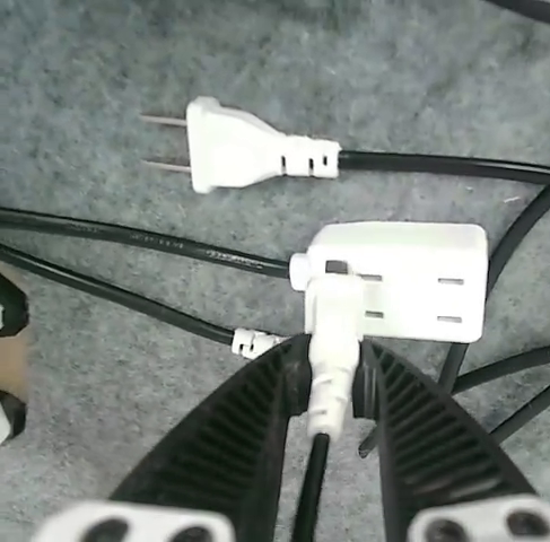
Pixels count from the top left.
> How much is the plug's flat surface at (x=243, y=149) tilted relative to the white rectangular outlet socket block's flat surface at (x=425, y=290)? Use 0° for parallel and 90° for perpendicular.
6 deg.
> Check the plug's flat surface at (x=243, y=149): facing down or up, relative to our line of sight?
Down.
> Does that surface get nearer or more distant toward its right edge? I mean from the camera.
Nearer.
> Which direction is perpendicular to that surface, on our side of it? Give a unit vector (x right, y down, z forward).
[-0.19, 0.48, -0.86]
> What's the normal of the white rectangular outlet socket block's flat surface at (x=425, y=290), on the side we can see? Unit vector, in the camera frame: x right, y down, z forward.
[-0.27, 0.41, -0.87]
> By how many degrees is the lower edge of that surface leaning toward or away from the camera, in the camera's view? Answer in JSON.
{"direction": "away", "degrees": 26}
